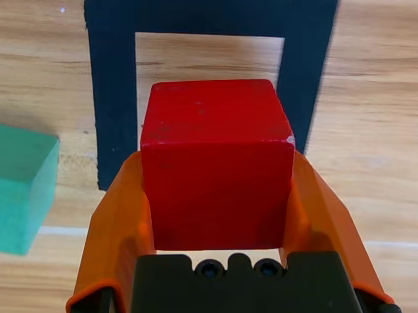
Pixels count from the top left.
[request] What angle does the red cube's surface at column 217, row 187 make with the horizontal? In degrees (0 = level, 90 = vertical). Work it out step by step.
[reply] Normal (right, down, forward): x=0.03, y=0.52, z=-0.86
Up: x=0.03, y=0.52, z=-0.86
Result: 0°.
